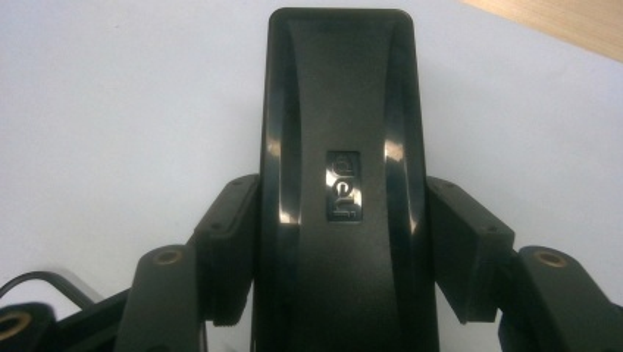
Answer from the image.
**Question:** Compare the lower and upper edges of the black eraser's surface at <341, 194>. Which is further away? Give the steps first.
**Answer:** Normal (right, down, forward): (-0.02, -0.24, -0.97)
Result: Upper.

